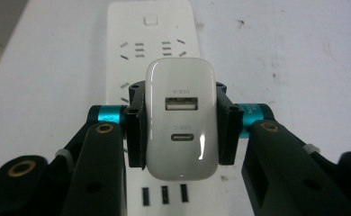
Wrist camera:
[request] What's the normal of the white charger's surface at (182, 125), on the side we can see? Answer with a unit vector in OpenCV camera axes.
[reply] x=0.06, y=-0.06, z=-1.00
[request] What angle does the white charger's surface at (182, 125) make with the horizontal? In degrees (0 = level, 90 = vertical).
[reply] 16 degrees
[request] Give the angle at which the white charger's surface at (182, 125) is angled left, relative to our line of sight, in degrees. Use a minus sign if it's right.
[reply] -5
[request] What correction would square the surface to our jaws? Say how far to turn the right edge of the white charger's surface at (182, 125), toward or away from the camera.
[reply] Turn it away from the camera by 1 degree
